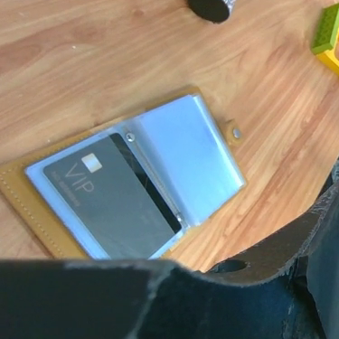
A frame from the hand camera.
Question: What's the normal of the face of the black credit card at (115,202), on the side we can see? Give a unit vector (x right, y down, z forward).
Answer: [0.58, -0.18, -0.79]

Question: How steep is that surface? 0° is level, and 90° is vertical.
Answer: 1°

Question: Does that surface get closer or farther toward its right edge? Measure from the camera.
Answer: Farther

